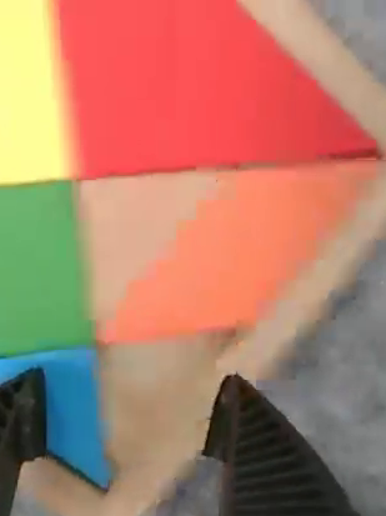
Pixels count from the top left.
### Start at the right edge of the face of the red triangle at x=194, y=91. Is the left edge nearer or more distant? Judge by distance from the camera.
nearer

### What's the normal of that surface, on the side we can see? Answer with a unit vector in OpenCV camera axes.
(0.31, 0.09, -0.95)

